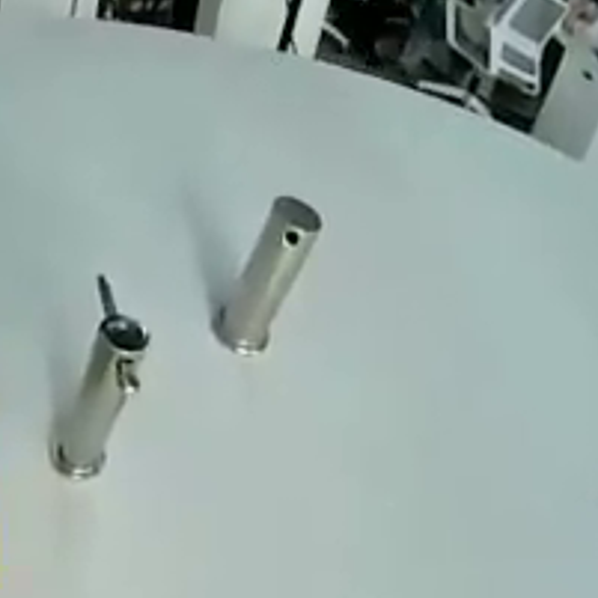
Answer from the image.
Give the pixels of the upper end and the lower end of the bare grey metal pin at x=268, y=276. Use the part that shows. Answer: x=302, y=203 and x=230, y=347
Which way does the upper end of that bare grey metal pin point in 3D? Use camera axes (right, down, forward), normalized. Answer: (0.43, -0.69, -0.58)
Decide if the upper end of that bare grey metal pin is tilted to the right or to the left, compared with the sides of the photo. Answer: to the right
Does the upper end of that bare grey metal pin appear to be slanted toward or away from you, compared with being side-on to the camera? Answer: toward me
